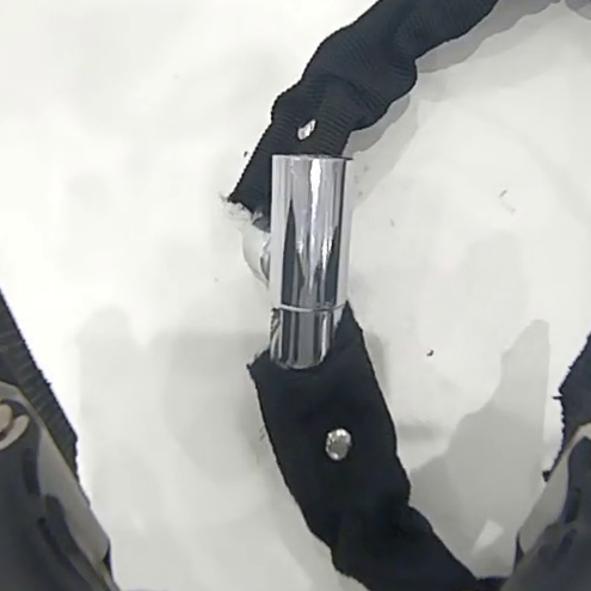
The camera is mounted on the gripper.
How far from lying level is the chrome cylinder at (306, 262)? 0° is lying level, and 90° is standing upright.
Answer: 26 degrees.
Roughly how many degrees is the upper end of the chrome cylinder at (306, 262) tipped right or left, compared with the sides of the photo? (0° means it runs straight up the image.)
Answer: Right by 4 degrees.
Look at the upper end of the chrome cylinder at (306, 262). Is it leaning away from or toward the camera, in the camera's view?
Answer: Toward.
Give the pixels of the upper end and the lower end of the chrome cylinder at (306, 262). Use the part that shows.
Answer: (314, 155) and (299, 369)
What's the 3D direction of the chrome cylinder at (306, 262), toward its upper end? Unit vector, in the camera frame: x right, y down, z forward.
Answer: x=0.06, y=-0.95, z=-0.31
